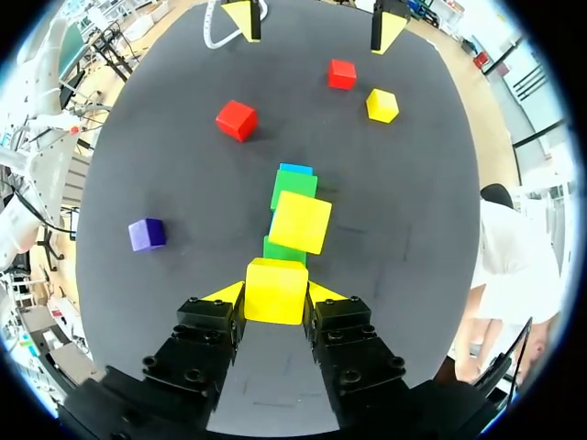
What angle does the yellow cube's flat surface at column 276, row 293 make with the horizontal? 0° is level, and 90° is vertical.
1 deg
